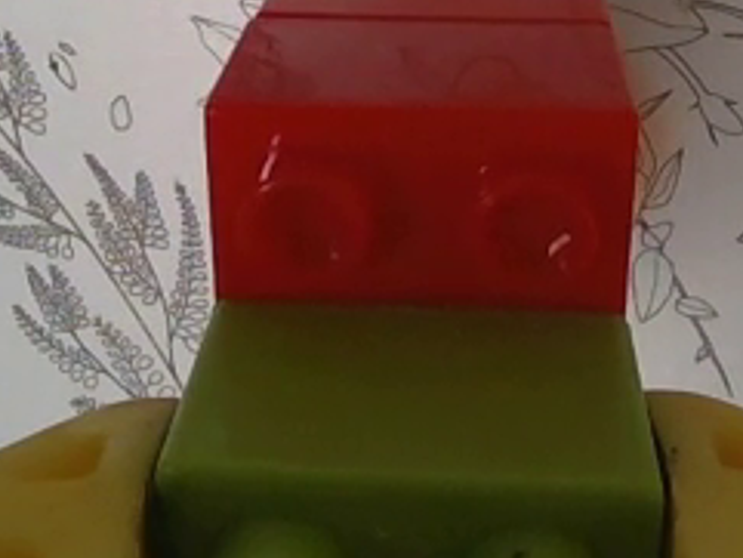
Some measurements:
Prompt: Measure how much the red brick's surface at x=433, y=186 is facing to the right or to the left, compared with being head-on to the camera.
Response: 0 degrees

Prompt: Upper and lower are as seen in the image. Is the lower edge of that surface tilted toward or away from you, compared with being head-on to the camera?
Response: Away

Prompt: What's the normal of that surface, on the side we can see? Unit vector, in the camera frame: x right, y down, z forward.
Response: (-0.05, 0.37, -0.93)

